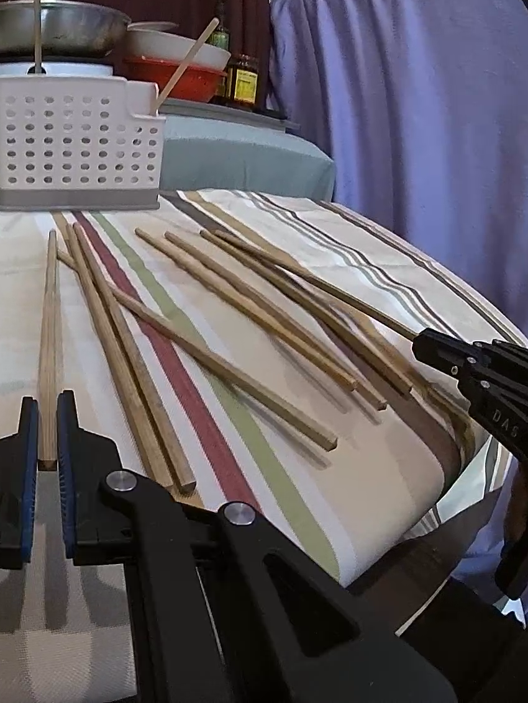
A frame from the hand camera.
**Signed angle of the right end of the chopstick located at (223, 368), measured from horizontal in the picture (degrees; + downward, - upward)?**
35

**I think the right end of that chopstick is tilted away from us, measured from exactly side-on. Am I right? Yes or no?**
No

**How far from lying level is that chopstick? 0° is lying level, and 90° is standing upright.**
1°

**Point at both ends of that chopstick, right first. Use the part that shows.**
(334, 448) and (107, 290)

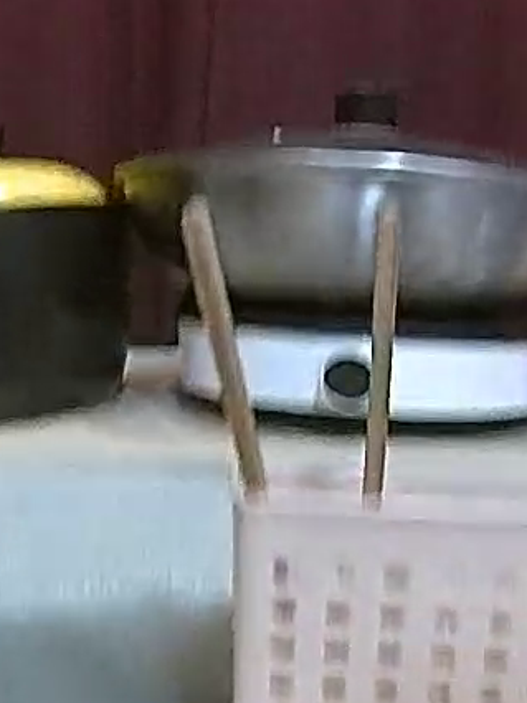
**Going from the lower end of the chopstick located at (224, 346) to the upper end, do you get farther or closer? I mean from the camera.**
Closer

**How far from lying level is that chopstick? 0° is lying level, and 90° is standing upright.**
69°

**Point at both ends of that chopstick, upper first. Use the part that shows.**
(189, 196) and (258, 497)

